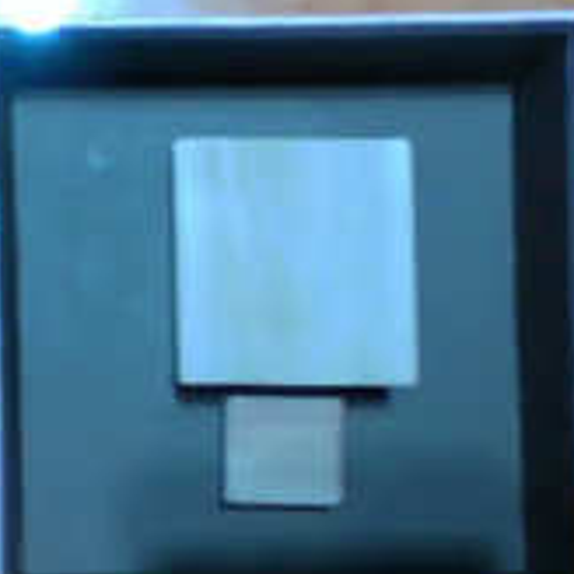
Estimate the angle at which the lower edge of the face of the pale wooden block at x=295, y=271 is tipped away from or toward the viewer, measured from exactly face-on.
2° away from the viewer
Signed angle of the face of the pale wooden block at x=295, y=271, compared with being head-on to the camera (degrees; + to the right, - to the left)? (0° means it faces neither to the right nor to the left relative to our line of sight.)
3
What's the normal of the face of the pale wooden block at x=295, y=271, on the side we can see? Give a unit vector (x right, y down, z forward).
x=0.05, y=0.04, z=-1.00
